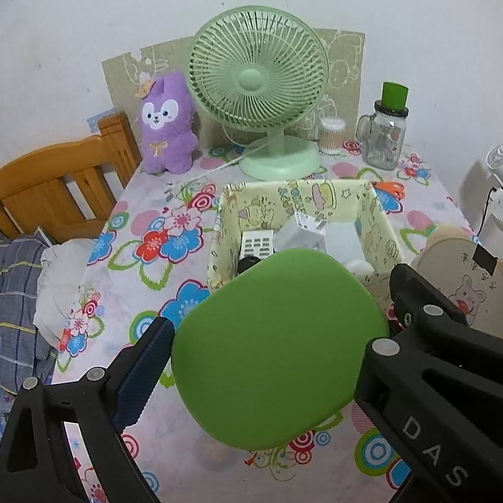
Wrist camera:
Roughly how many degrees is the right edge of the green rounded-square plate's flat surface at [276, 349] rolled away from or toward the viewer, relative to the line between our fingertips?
Toward the viewer by 8°.
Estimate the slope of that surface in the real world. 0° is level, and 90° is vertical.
15°.
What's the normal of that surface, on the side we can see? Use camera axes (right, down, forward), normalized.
x=-0.20, y=-0.43, z=-0.88
